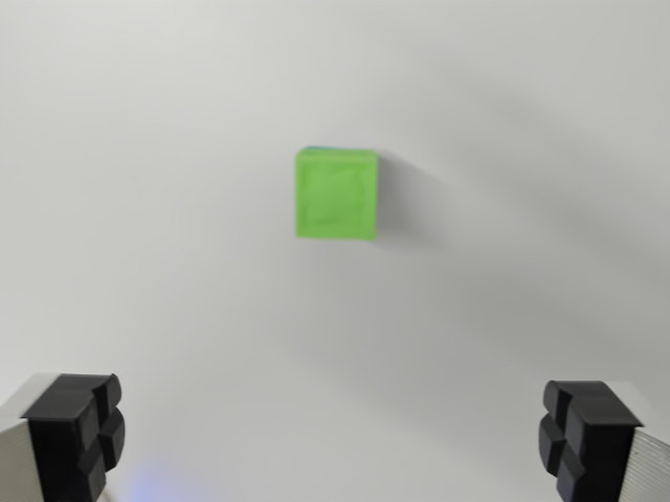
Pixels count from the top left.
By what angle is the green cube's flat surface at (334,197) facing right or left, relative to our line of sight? right by 2 degrees
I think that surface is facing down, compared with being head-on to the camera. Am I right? yes
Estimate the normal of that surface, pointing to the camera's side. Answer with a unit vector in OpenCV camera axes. (0.03, 0.25, -0.97)
